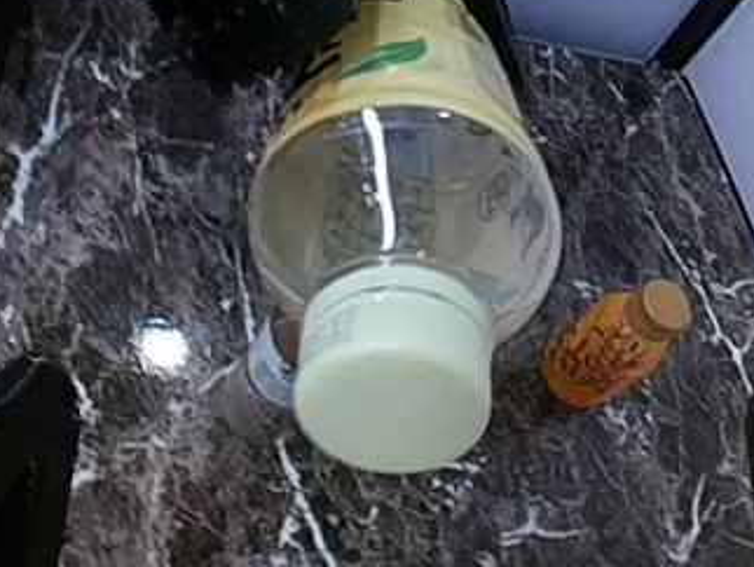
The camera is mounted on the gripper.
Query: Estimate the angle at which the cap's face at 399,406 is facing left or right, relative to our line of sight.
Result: 0°
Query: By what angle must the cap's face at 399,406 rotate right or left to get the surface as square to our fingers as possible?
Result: turn it left by 2°
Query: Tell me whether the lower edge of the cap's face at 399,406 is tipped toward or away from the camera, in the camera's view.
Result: away
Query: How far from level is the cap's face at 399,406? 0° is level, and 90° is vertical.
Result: 64°
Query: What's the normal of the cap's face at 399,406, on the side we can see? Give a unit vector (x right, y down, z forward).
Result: [-0.02, 0.55, -0.83]
